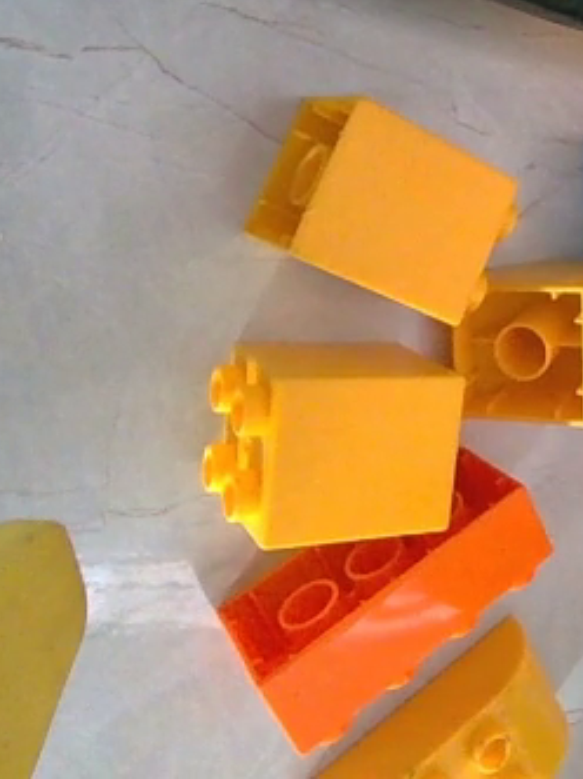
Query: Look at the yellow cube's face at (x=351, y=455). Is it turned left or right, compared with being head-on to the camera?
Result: Right.
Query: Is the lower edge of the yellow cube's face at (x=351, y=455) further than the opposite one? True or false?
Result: True.
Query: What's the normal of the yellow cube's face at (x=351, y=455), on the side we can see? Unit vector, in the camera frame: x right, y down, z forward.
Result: (0.29, 0.25, -0.92)
